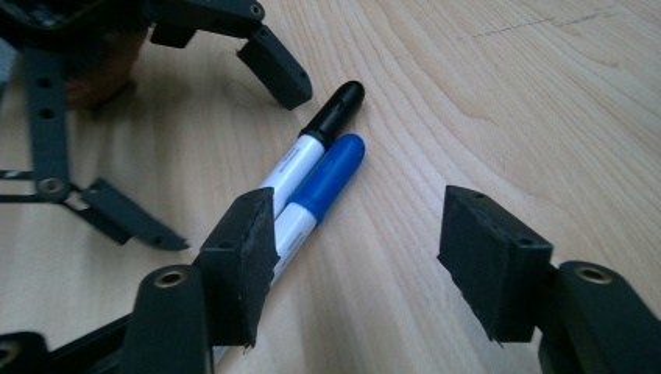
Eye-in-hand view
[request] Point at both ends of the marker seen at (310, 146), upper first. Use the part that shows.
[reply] (359, 83) and (263, 207)
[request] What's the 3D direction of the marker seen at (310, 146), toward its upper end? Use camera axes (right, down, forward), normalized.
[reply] [0.50, -0.74, 0.46]
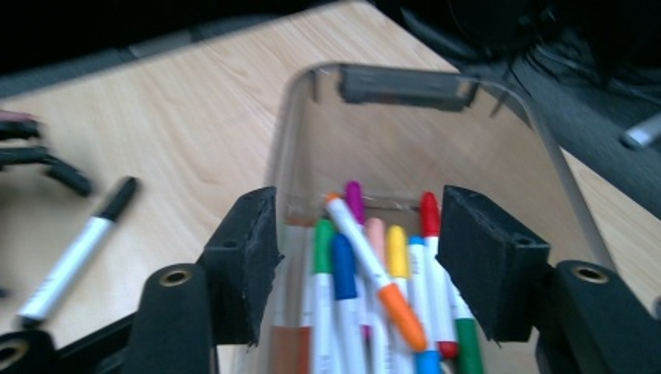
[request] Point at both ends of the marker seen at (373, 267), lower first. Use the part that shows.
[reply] (423, 349) and (328, 195)
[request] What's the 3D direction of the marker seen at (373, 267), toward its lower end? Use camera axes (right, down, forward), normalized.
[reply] [0.48, 0.78, -0.39]
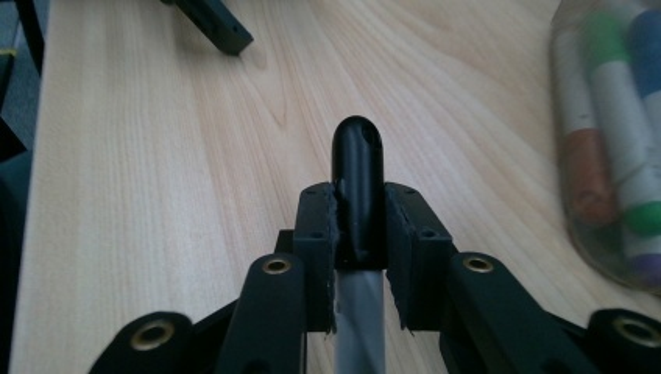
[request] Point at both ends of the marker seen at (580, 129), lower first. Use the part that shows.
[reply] (596, 226) and (563, 29)
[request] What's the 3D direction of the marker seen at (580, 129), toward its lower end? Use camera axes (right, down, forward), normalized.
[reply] [-0.25, 0.82, -0.51]
